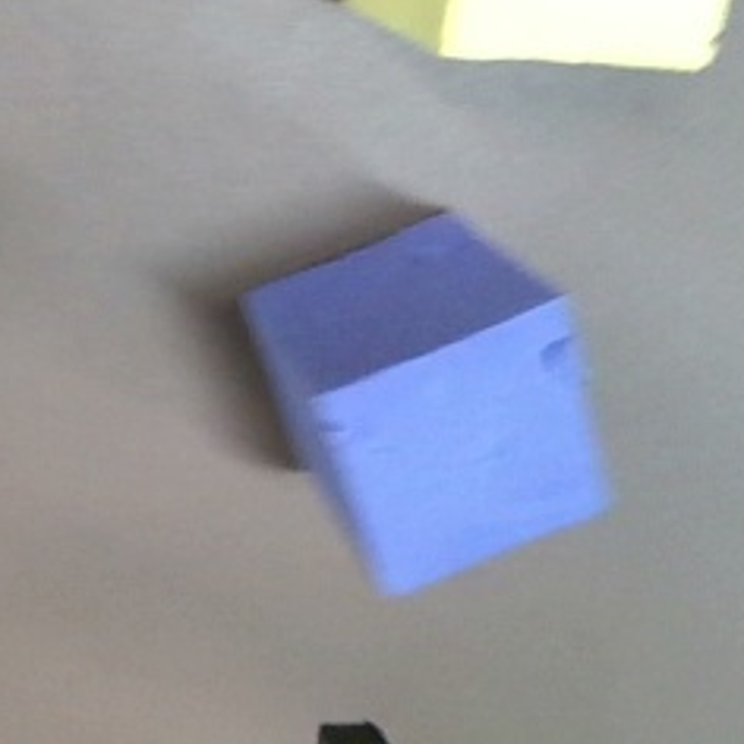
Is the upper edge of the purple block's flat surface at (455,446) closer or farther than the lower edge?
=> closer
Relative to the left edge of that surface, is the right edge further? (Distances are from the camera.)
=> yes
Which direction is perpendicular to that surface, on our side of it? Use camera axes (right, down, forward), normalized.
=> x=0.34, y=0.40, z=-0.85
